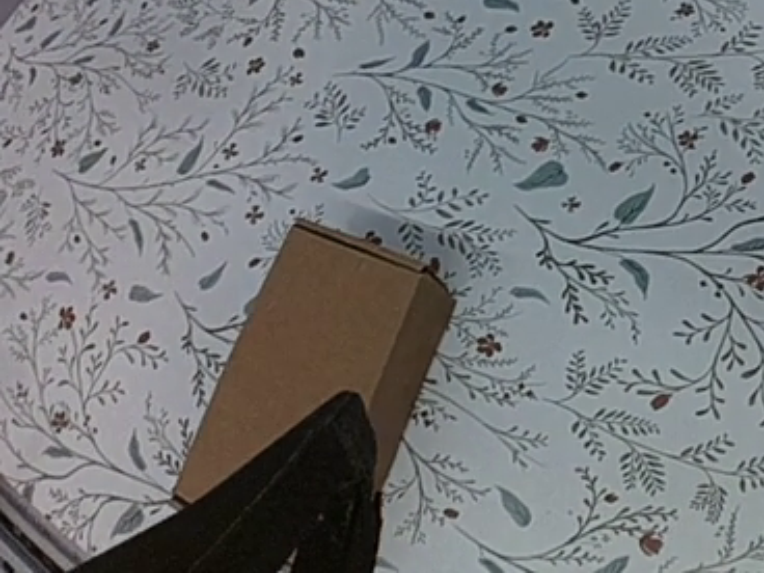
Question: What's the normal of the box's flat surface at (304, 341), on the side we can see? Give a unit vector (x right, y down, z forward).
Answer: [-0.33, -0.35, -0.87]

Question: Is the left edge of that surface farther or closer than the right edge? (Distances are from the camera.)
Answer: farther

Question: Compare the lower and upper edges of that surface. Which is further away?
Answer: the upper edge

